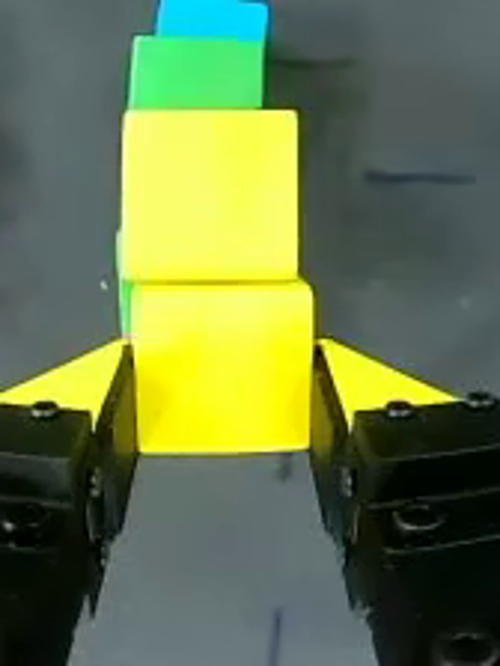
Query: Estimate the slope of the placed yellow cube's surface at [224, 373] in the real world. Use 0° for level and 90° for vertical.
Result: 2°.
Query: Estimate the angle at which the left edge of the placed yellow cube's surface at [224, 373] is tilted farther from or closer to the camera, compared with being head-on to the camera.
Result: Closer to the camera by 2°.
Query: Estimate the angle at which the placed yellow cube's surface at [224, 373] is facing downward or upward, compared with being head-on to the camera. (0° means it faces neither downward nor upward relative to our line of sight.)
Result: Downward by 14°.
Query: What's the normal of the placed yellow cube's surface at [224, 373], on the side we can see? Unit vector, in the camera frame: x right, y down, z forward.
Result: x=0.07, y=0.17, z=-0.98
